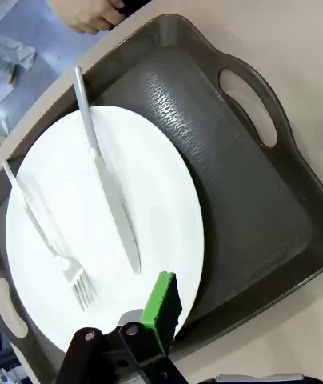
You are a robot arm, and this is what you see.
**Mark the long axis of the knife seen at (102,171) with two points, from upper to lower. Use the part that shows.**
(74,66) and (143,272)

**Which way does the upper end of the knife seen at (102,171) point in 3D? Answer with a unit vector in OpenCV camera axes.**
[-0.37, -0.92, 0.12]

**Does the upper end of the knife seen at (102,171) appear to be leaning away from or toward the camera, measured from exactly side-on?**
away

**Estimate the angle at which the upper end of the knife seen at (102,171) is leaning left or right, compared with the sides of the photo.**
left by 18 deg

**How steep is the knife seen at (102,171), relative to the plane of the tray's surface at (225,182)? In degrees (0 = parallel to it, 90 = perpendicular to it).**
8 deg

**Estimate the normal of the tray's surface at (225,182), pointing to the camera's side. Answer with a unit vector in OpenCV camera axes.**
[-0.43, -0.10, -0.90]

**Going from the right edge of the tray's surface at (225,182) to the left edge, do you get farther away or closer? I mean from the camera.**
farther away

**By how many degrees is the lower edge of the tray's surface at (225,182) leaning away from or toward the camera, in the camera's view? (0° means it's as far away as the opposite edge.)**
toward by 8 deg

